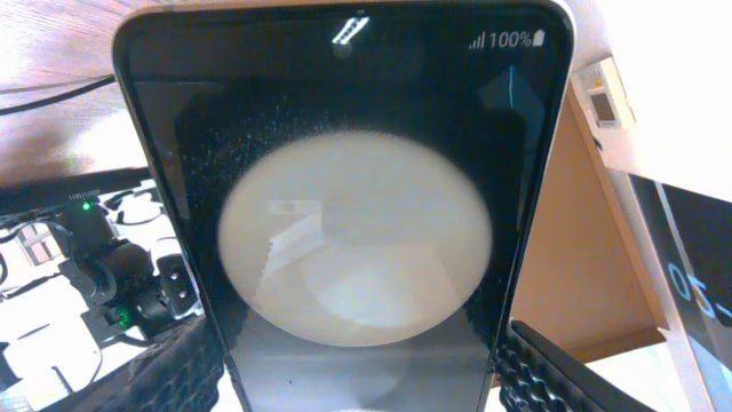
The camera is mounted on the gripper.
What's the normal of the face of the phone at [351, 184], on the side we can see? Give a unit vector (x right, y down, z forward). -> (-0.02, 0.47, -0.88)
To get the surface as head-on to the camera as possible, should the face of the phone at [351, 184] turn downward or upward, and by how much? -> turn it upward by 25 degrees
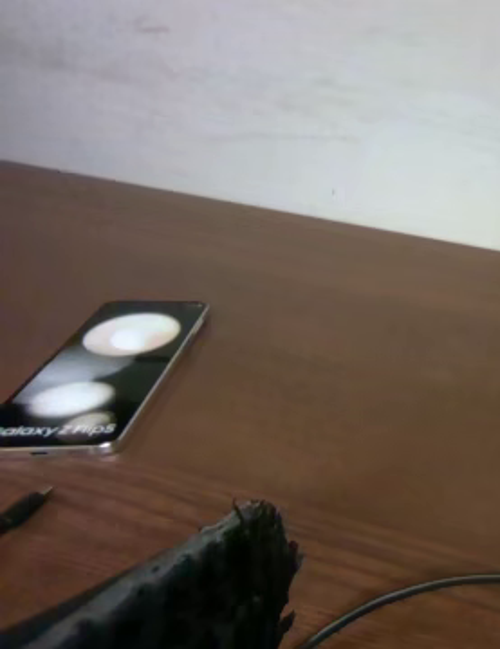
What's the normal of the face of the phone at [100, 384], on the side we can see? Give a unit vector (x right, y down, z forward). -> (-0.12, -0.86, -0.49)
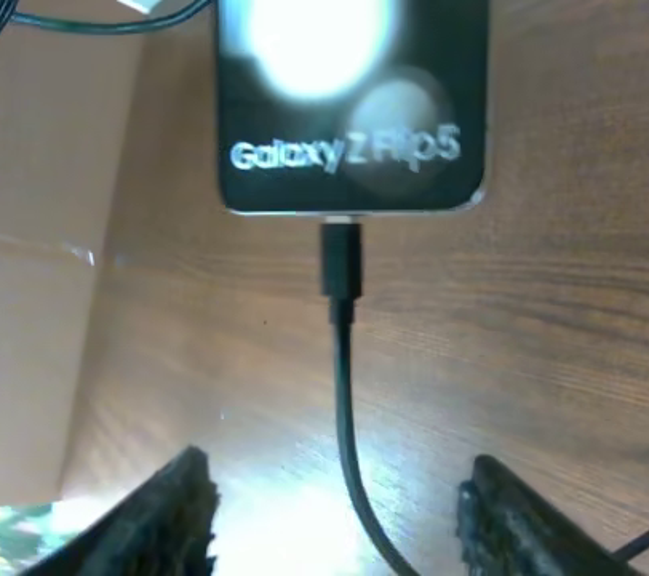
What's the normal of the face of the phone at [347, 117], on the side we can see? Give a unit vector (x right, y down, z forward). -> (-0.41, 0.10, -0.91)
